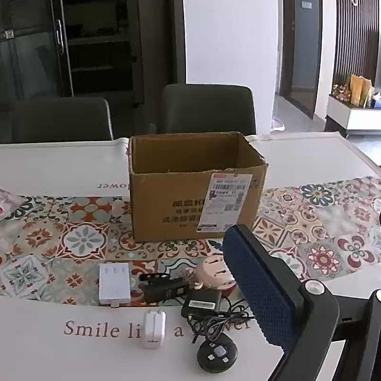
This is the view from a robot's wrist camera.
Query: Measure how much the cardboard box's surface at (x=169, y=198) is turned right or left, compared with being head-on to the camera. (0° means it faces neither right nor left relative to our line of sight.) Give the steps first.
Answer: Normal (right, down, forward): x=0.16, y=0.57, z=-0.81
Result: 7 degrees right
